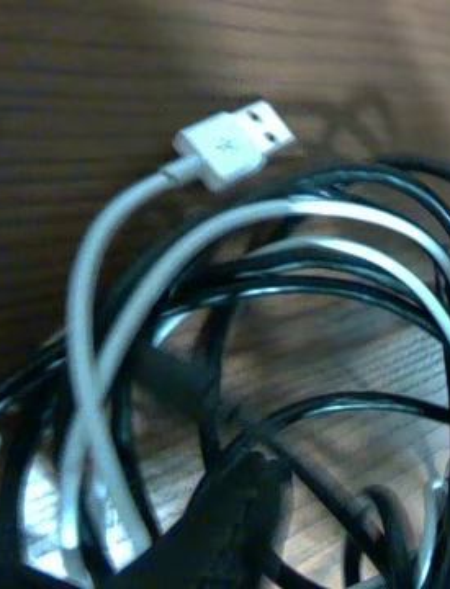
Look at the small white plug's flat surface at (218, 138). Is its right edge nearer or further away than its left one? further away
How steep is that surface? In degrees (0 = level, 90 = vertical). 17°
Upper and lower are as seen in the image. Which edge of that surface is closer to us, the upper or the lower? the lower edge
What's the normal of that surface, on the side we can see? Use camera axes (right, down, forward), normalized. x=0.51, y=-0.12, z=-0.85
